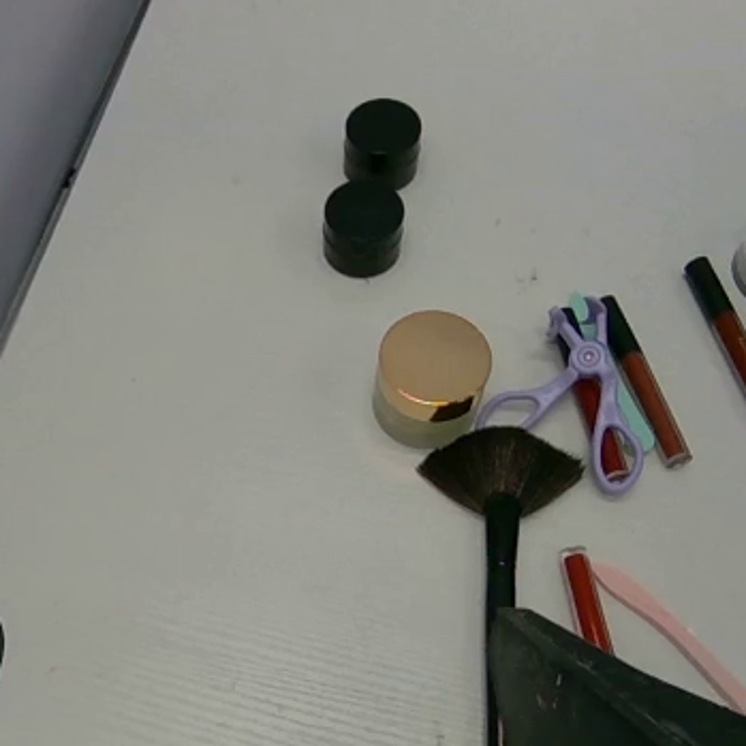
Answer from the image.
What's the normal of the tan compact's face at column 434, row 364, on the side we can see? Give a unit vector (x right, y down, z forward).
x=0.05, y=-0.50, z=-0.86
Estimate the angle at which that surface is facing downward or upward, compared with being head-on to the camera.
Up by 31°
